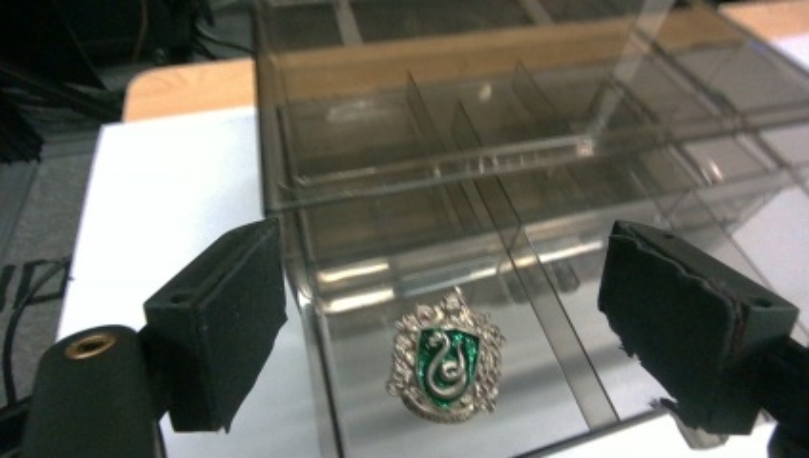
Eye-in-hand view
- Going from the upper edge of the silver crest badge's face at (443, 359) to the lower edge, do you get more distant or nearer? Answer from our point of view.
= more distant
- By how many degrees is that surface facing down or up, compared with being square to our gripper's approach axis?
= 10° up
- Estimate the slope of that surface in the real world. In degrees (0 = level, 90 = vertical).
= 43°
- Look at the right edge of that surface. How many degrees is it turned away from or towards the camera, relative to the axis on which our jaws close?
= 6° towards the camera
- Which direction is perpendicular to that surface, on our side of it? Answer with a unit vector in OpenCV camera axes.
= (-0.11, 0.12, -0.99)
